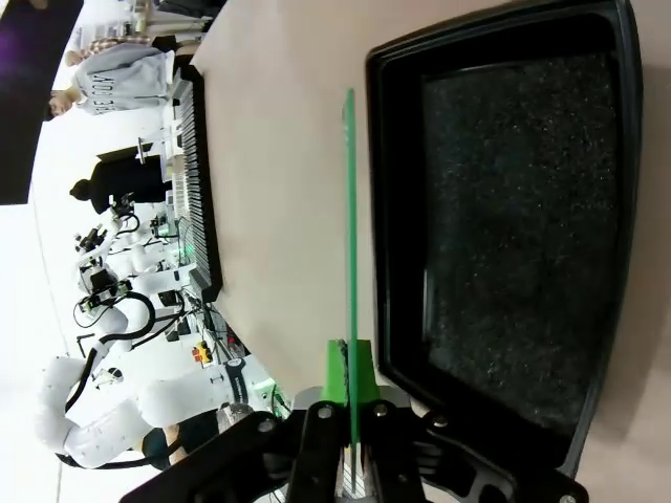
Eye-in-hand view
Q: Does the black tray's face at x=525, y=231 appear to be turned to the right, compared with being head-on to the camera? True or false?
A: false
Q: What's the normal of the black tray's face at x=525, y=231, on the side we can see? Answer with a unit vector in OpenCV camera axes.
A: (-0.88, 0.15, -0.46)
